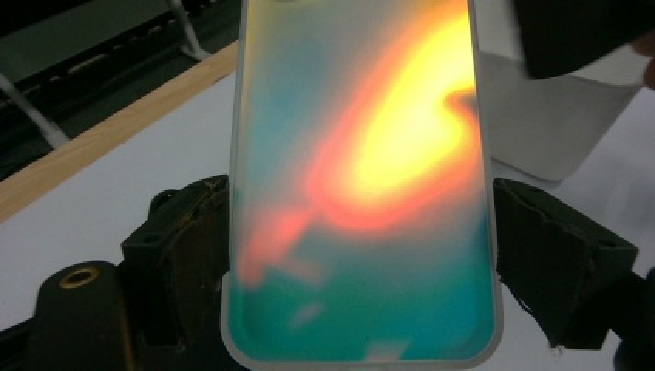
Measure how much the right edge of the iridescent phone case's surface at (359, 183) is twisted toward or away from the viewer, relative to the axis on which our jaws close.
0 deg.
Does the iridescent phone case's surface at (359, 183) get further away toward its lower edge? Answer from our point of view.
Nope.
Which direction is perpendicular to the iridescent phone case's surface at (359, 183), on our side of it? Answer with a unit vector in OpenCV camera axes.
x=-0.01, y=-0.20, z=-0.98
